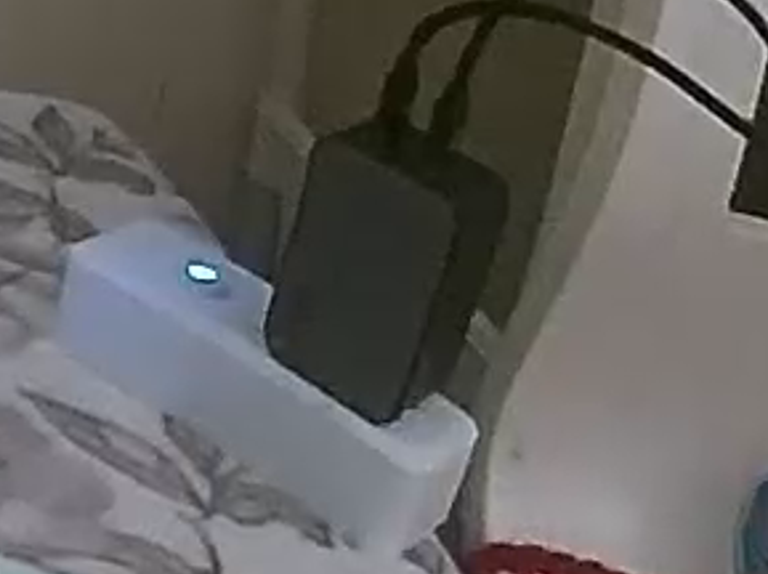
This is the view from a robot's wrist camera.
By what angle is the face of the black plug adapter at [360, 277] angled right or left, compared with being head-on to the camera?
left by 25 degrees

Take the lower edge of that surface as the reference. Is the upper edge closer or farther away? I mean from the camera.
closer

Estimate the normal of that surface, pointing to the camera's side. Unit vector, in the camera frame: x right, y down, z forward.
x=-0.39, y=0.28, z=-0.88

